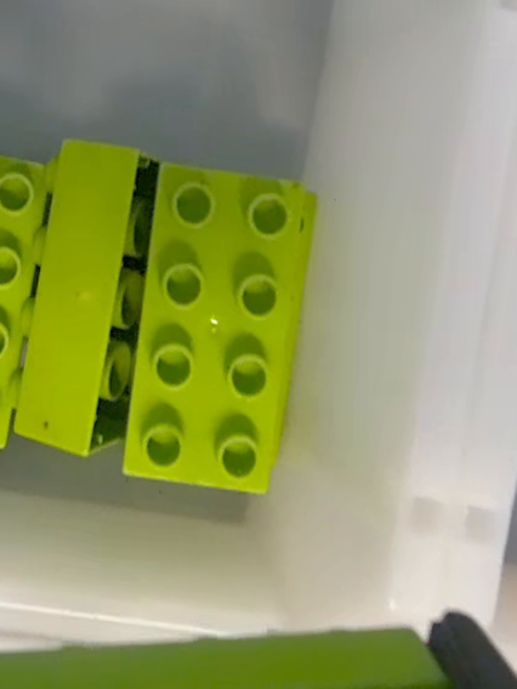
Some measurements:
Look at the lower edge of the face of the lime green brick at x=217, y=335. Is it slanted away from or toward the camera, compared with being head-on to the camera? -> away
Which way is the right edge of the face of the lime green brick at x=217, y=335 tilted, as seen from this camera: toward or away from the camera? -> away
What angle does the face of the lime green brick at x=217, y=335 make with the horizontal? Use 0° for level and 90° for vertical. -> 5 degrees
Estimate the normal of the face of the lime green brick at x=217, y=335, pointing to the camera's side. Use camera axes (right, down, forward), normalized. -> x=0.22, y=0.15, z=-0.96
